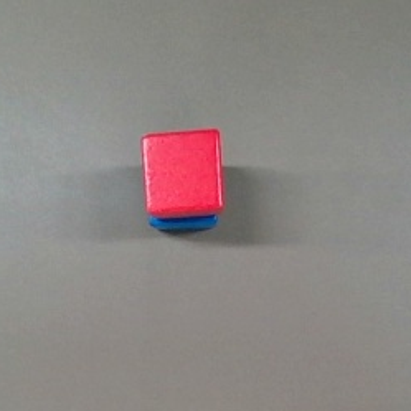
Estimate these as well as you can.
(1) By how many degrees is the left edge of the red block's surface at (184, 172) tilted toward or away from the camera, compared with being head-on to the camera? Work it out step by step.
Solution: Normal (right, down, forward): (-0.03, -0.02, -1.00)
Result: away from the camera by 4 degrees
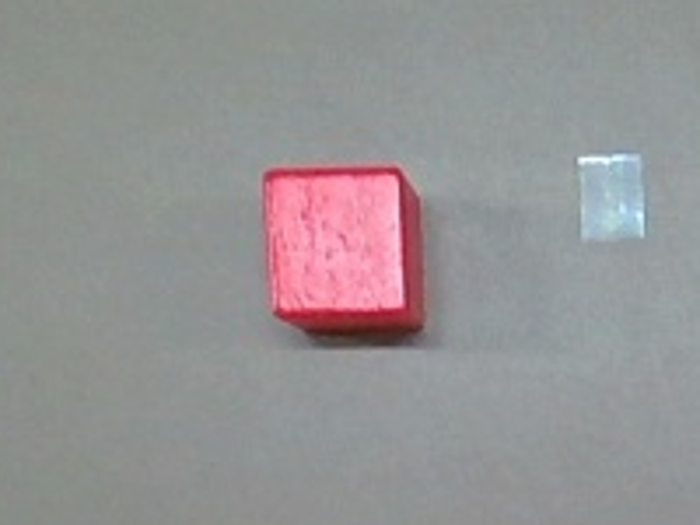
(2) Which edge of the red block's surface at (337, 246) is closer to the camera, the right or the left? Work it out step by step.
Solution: Normal (right, down, forward): (-0.17, 0.02, -0.98)
Result: the right edge
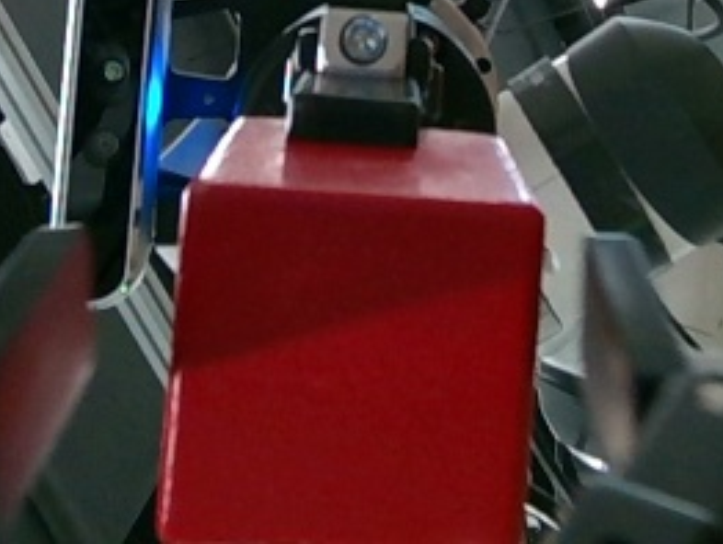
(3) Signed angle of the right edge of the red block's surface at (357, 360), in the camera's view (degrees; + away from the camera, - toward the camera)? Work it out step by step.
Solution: Normal (right, down, forward): (-0.03, 0.25, -0.97)
Result: -2
